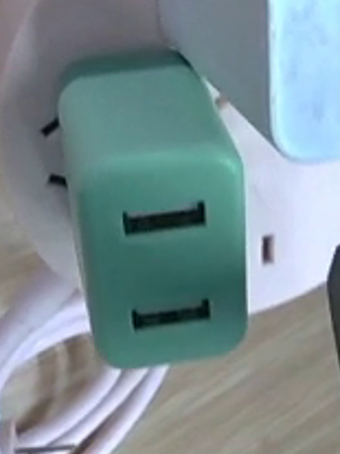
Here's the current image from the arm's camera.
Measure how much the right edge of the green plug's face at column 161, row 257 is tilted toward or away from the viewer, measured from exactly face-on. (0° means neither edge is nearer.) Away from the viewer by 10°
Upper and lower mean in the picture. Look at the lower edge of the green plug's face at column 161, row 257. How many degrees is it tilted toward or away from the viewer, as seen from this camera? Away from the viewer by 29°
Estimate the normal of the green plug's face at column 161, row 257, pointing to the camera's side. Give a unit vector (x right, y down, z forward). x=0.15, y=0.45, z=-0.88
